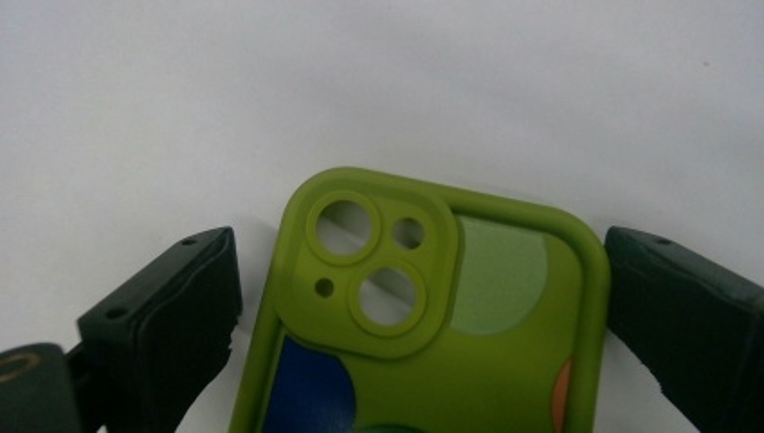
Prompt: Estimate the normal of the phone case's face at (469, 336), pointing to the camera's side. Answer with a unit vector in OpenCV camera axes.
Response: x=-0.05, y=-0.18, z=-0.98

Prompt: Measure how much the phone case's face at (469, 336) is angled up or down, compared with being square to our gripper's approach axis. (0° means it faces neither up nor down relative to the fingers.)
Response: 29° up.

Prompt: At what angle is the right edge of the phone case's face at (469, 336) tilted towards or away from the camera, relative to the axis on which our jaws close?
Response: 3° towards the camera.

